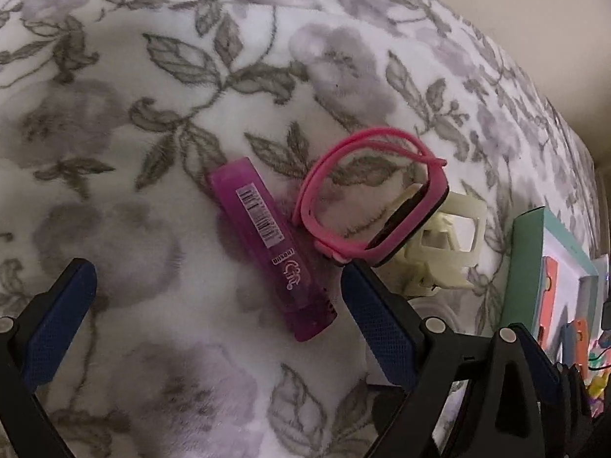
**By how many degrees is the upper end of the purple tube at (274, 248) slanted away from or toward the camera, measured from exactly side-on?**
3° toward the camera

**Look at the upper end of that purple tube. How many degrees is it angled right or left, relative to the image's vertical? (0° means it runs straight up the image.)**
28° left

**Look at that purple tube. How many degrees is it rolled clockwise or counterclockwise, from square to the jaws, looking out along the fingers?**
31° counterclockwise

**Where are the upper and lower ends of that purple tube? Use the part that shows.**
(227, 163) and (318, 333)

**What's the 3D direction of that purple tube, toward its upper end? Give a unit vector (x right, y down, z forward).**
x=-0.48, y=-0.87, z=-0.04

